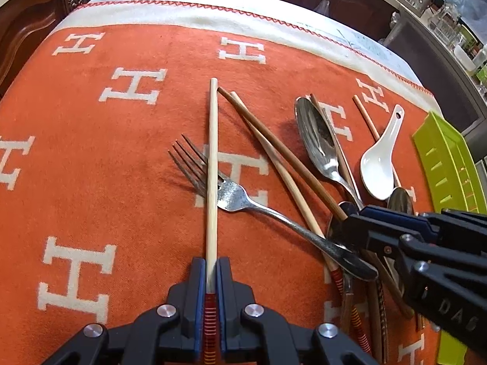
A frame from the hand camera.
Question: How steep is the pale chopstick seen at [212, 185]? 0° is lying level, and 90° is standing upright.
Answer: 2°.

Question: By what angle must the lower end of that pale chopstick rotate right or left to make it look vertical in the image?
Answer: Turn it right by 1°.

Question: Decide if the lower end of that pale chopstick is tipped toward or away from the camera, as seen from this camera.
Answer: Toward.

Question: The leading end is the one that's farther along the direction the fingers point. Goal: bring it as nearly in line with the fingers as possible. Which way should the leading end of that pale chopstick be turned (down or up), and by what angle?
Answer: Turn it down by 51°.

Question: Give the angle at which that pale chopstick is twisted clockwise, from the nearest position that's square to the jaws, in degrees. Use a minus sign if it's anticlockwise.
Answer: 1

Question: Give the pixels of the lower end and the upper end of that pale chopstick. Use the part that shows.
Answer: [210, 293] and [214, 77]

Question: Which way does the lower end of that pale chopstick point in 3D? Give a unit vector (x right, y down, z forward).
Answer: [0.04, 0.89, -0.46]

